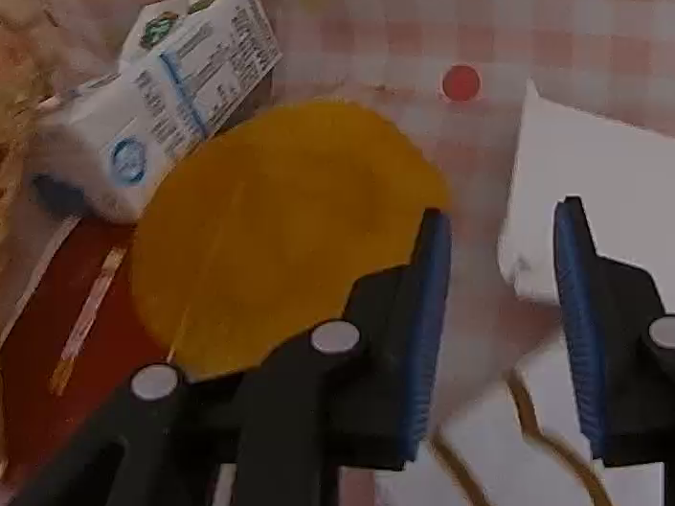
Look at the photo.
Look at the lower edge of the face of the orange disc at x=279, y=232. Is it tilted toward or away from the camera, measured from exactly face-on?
toward
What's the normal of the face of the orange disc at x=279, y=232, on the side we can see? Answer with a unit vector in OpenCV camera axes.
(0.07, -0.42, -0.91)
